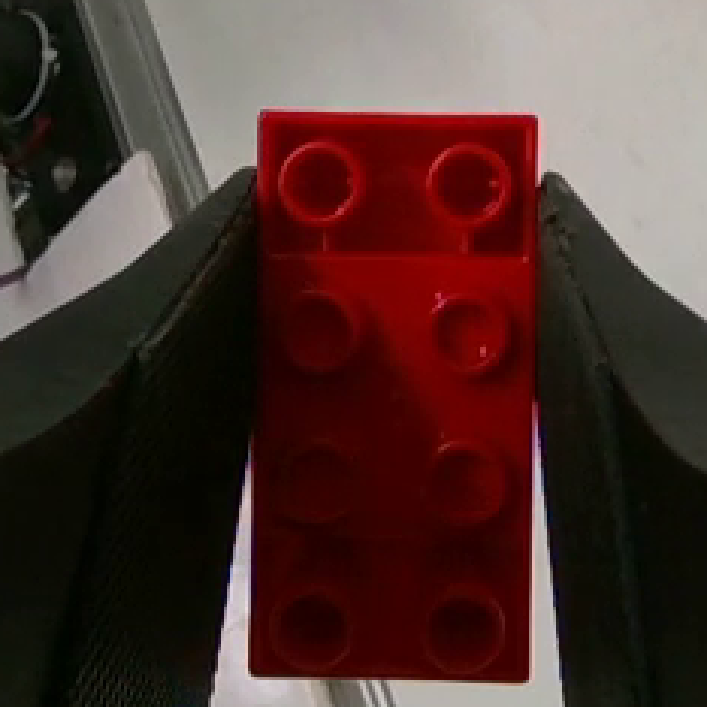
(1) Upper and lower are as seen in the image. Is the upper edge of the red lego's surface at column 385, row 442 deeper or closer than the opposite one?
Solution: Closer
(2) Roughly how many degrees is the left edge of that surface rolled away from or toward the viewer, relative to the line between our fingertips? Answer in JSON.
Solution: {"direction": "away", "degrees": 1}
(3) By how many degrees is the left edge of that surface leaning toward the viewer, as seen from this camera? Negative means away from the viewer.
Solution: -4
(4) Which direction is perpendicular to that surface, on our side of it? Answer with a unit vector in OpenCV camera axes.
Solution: (-0.09, 0.24, -0.97)
